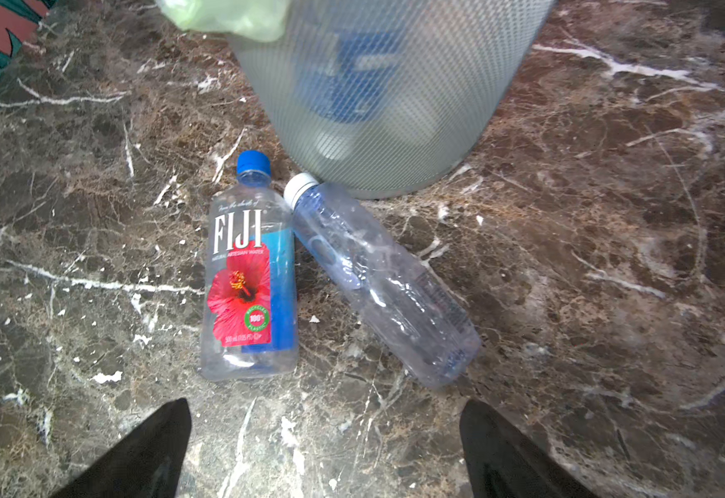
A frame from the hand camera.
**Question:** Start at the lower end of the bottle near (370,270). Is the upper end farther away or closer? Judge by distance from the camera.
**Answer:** farther away

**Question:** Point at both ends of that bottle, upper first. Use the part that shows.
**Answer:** (291,179) and (460,374)

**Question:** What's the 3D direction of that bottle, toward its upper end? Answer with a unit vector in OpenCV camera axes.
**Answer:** (-0.66, -0.70, 0.28)

